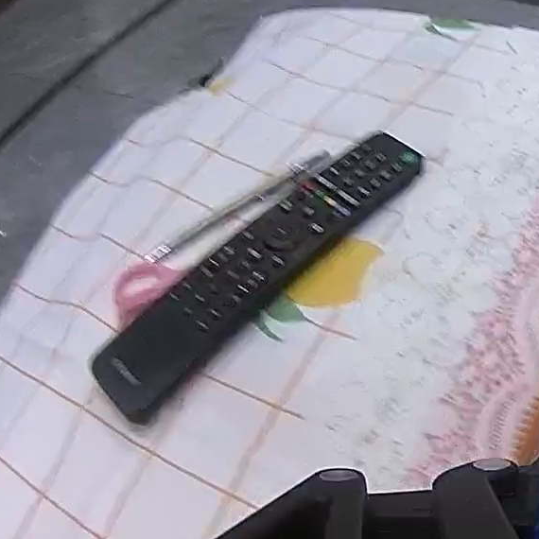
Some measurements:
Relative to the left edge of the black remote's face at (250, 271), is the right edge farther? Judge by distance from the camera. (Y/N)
N
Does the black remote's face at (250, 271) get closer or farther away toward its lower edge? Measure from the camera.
Closer
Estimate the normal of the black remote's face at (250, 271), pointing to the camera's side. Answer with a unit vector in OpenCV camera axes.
(-0.15, -0.64, -0.75)
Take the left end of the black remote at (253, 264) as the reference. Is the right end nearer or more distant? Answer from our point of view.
More distant
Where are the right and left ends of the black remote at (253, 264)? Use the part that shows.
(407, 134) and (114, 407)
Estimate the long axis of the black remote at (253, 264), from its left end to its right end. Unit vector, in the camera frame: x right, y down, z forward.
(0.70, -0.60, 0.38)
